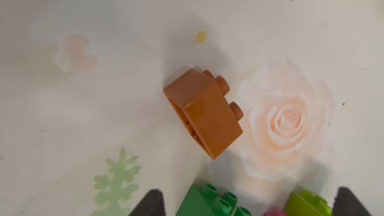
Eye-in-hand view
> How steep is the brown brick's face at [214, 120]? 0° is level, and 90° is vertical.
3°
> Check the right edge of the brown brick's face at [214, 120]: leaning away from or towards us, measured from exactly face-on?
Away from us
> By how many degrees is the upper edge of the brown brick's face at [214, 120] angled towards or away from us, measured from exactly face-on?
Towards us by 20°
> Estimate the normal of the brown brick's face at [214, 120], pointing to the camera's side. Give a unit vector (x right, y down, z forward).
x=0.31, y=0.29, z=-0.91
